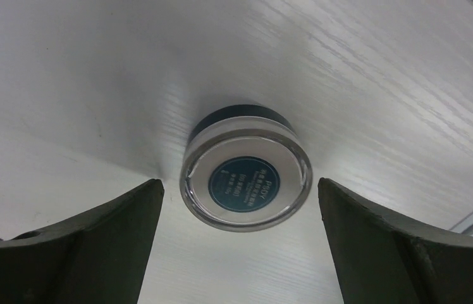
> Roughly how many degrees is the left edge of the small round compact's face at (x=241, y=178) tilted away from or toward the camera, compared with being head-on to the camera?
4° toward
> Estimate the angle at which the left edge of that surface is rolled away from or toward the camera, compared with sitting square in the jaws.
3° toward
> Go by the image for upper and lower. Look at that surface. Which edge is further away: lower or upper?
lower
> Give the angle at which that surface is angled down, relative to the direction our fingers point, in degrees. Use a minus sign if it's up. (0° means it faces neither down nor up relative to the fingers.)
-20
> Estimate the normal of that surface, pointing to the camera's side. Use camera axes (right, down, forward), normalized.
(0.04, 0.51, -0.86)
